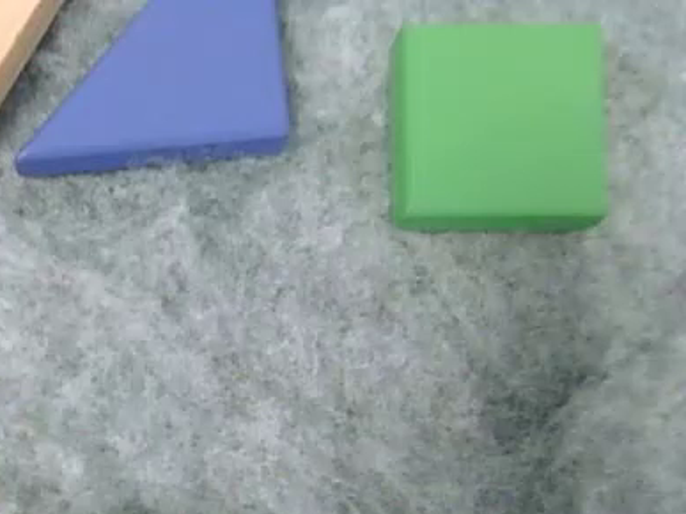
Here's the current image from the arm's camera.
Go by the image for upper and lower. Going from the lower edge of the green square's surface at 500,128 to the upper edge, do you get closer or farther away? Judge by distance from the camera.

farther away

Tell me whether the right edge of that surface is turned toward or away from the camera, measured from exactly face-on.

away

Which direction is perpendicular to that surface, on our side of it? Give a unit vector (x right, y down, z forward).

(0.27, -0.27, -0.92)

